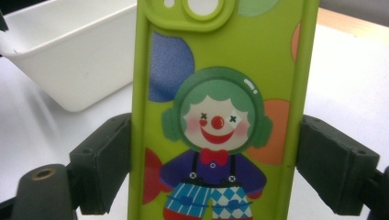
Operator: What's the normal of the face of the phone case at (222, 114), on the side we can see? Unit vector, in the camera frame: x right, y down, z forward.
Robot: (-0.05, 0.15, -0.99)
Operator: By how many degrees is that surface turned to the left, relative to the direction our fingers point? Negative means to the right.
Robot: 3
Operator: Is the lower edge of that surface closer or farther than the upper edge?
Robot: Farther
